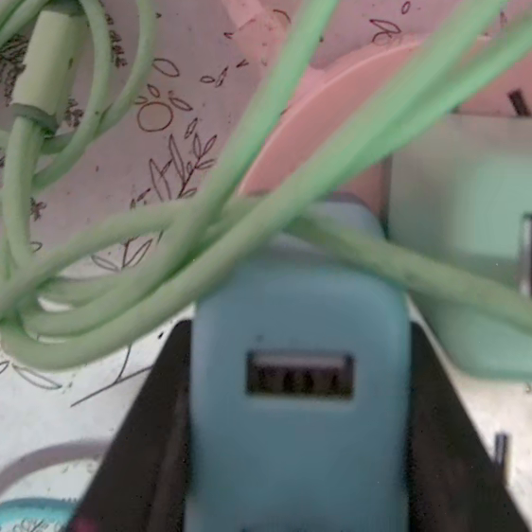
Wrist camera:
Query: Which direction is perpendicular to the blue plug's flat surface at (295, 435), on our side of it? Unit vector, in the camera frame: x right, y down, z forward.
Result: x=-0.07, y=0.23, z=-0.97
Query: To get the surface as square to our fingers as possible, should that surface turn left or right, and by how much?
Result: turn it right by 2°
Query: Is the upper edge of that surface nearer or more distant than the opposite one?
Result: nearer
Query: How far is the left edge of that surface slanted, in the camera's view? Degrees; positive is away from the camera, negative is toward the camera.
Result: 2
